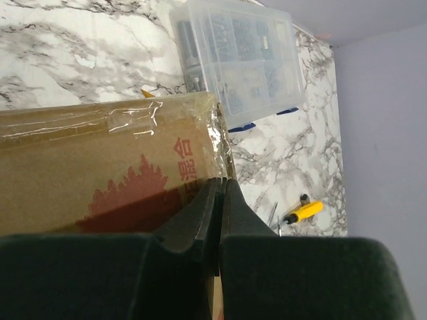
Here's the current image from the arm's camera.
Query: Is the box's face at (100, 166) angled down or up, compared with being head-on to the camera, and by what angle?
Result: up by 1°
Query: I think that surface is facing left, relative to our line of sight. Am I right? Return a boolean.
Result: false
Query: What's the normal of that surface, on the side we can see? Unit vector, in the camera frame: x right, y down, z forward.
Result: (0.72, -0.04, -0.70)
